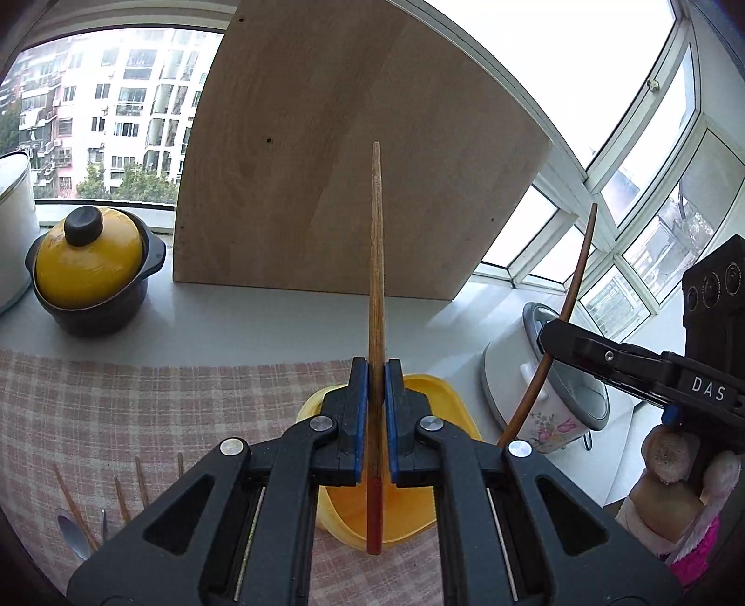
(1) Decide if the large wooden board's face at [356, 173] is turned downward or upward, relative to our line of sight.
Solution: Downward
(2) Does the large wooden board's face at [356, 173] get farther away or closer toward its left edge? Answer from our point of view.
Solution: Closer
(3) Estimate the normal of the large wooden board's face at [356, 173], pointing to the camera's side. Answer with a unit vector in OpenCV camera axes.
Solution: (0.40, 0.69, -0.61)
